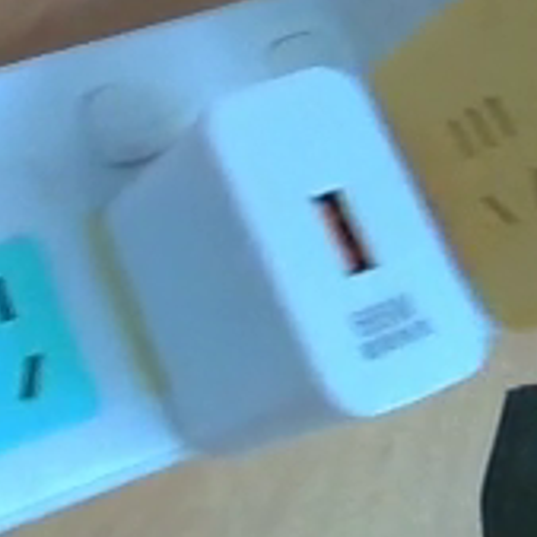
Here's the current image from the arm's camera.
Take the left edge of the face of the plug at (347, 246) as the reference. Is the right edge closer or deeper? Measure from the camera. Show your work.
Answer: Normal (right, down, forward): (0.42, -0.27, -0.87)
Result: deeper
